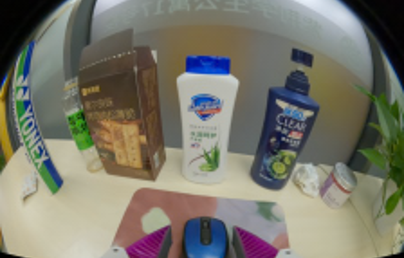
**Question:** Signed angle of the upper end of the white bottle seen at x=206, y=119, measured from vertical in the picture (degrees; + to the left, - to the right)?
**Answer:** -1

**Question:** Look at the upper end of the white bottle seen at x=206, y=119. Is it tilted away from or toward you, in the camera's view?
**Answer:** toward

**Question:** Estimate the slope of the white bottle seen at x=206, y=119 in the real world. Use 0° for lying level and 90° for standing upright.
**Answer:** 88°

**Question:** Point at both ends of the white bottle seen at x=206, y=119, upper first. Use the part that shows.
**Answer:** x=207, y=56 and x=204, y=182

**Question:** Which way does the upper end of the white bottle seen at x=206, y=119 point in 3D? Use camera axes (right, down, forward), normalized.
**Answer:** (0.01, -0.90, -0.43)

